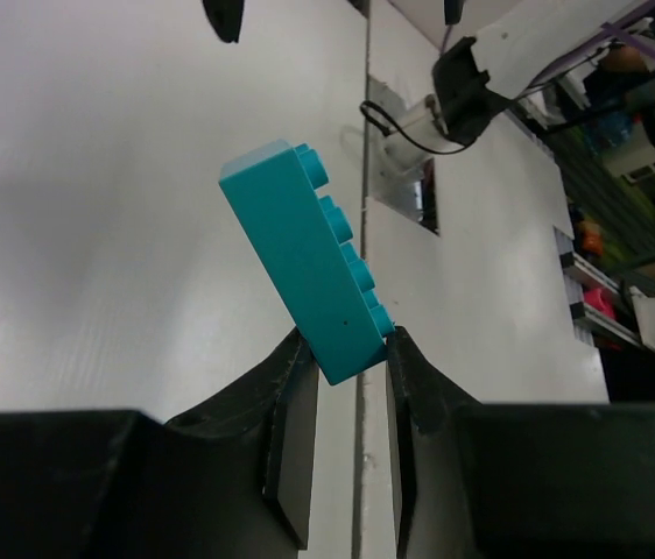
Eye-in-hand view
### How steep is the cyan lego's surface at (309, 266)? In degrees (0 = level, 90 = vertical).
55°

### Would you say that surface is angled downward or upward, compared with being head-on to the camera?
down

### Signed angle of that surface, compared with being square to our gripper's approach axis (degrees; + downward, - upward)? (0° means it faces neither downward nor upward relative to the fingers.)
-27

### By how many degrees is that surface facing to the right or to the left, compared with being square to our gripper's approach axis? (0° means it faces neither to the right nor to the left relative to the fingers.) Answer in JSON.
{"direction": "right", "degrees": 9}

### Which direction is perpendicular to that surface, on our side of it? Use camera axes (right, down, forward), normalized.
x=0.06, y=0.38, z=-0.92

